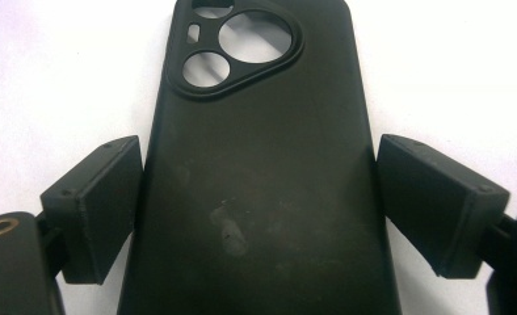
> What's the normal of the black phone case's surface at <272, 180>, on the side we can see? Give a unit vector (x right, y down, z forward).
[0.07, -0.43, -0.90]
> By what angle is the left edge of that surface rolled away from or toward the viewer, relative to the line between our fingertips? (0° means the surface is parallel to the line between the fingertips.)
0 deg
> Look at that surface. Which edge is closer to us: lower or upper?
lower
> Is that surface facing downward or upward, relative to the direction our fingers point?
up
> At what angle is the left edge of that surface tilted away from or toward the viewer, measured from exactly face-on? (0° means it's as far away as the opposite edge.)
toward by 7 deg
